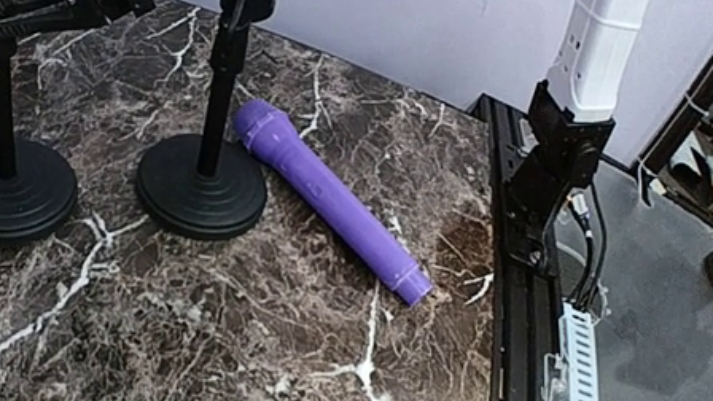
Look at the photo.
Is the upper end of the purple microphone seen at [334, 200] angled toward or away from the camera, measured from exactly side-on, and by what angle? Away from the camera by 15 deg
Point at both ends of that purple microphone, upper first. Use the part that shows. [242, 107] and [423, 296]
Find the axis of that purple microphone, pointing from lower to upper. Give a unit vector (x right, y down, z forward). (-0.68, -0.69, 0.22)
